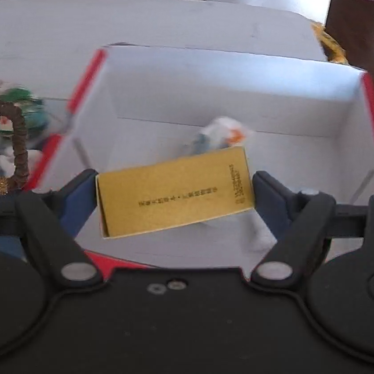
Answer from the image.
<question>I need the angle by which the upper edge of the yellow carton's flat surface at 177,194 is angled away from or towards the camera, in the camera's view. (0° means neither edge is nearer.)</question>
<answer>away by 4°</answer>
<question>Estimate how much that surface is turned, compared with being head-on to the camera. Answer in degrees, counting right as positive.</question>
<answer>2</answer>
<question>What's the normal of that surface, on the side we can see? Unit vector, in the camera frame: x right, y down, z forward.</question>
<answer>(0.07, -0.10, -0.99)</answer>
